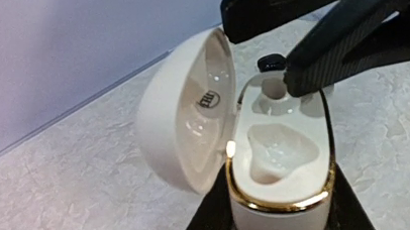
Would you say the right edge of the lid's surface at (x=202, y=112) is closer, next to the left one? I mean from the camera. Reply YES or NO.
NO
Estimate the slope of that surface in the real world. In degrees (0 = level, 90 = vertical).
79 degrees.
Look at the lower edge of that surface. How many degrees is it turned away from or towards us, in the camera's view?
1 degree towards.
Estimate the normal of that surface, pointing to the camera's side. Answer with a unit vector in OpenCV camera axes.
[0.81, -0.01, -0.59]
